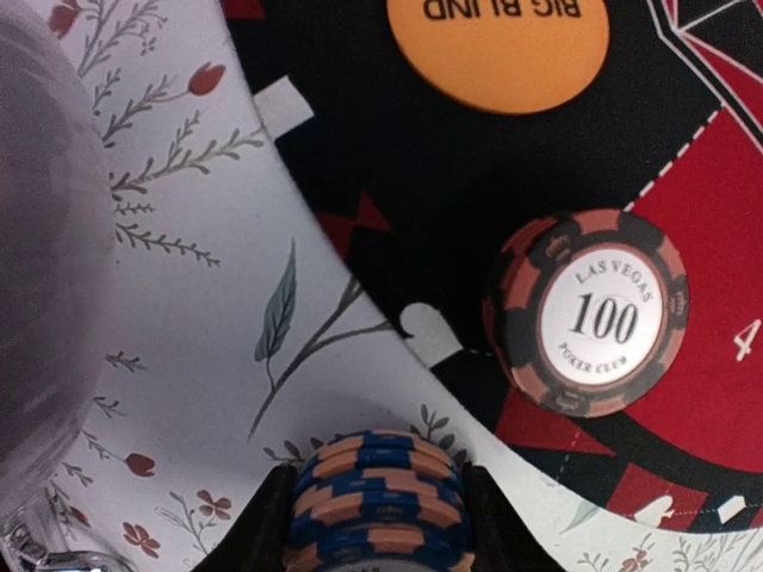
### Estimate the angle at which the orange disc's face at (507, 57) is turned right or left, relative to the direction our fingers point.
left by 4 degrees

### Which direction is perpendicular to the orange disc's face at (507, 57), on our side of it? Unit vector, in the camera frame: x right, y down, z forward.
[-0.06, 0.21, -0.98]

